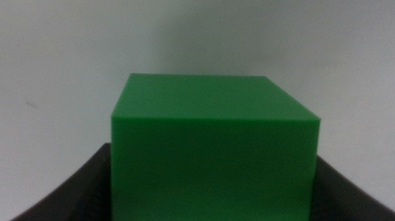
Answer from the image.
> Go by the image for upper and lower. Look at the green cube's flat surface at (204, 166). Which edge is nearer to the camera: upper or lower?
upper
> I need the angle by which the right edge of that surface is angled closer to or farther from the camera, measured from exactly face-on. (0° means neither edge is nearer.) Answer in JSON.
{"direction": "farther", "degrees": 8}
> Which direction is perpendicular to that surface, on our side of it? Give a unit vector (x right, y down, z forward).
x=0.11, y=0.26, z=-0.96
